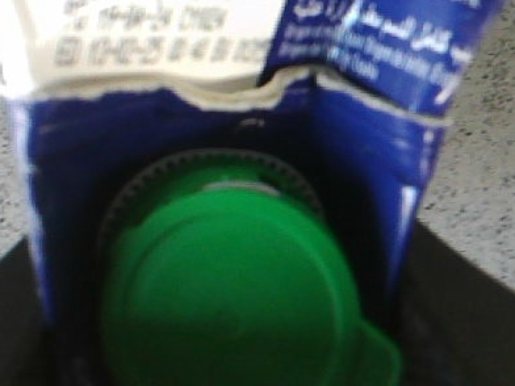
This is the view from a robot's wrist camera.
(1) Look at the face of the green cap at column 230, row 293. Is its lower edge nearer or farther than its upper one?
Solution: Farther.
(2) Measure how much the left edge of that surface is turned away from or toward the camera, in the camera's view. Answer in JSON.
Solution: {"direction": "toward", "degrees": 2}
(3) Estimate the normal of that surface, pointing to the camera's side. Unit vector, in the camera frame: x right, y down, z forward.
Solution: (0.07, 0.28, -0.96)
